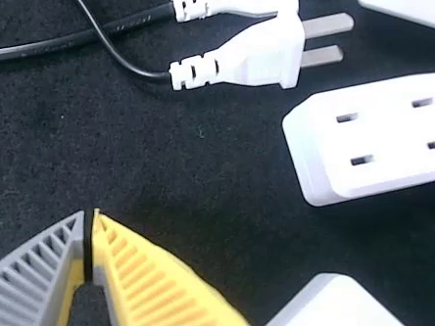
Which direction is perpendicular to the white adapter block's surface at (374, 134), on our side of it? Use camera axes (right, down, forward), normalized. [0.17, -0.17, -0.97]
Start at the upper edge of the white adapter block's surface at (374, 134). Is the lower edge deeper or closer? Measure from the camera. Closer.
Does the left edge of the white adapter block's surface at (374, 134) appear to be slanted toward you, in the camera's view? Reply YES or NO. YES
